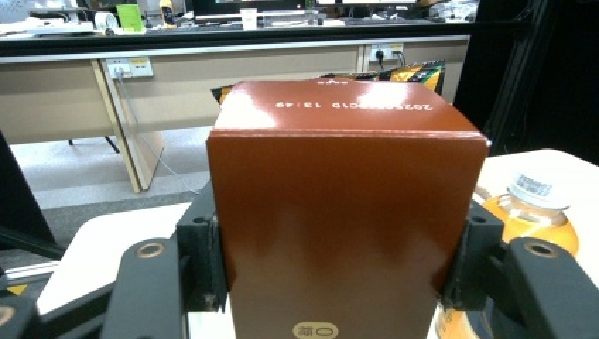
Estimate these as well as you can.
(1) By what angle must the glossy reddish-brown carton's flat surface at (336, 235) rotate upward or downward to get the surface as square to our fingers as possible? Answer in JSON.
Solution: {"turn": "up", "degrees": 10}
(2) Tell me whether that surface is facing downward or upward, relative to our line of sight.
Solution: down
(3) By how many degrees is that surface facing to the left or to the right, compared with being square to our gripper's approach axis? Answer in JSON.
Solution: {"direction": "right", "degrees": 1}
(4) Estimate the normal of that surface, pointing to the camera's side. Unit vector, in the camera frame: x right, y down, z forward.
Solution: [0.01, 0.46, -0.89]
